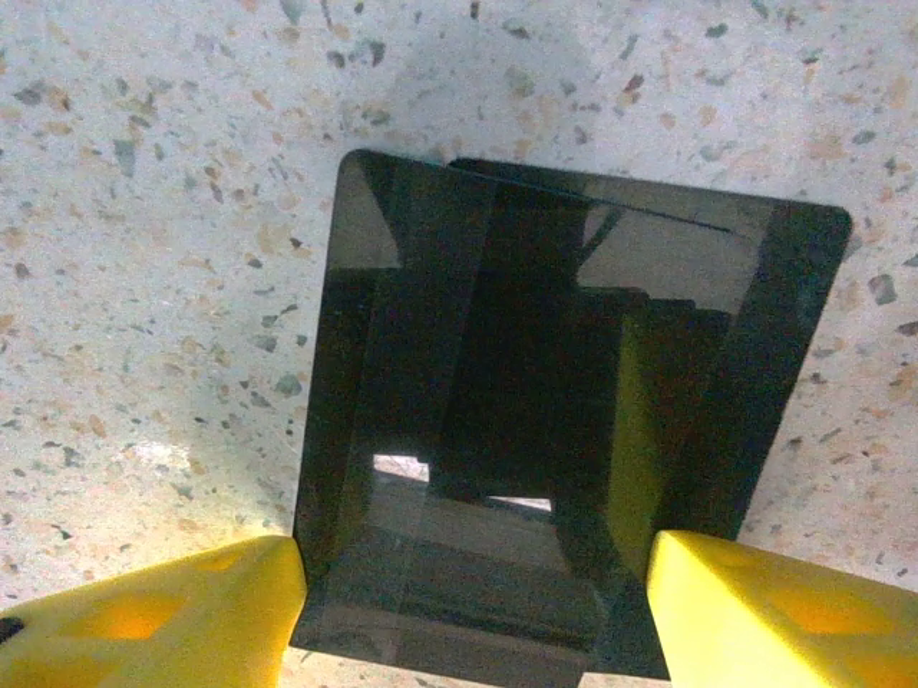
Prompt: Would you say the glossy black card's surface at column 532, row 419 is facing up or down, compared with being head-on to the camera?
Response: Down

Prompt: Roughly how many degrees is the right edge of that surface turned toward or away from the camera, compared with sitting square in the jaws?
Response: 1 degree away

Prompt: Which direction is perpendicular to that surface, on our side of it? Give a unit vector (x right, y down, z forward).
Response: (0.00, 0.35, -0.94)

